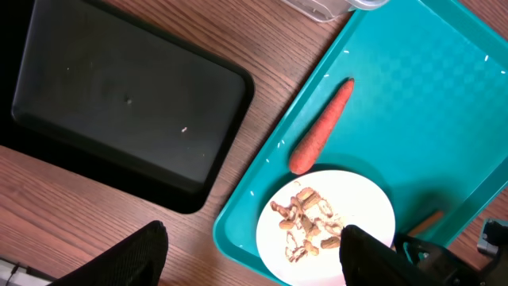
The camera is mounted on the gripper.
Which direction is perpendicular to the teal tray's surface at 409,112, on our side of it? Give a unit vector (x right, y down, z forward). (0.02, 0.27, -0.96)
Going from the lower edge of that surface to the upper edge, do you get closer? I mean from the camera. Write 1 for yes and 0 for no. 1
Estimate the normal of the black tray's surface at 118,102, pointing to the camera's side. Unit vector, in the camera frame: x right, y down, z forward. (0.02, 0.26, -0.96)
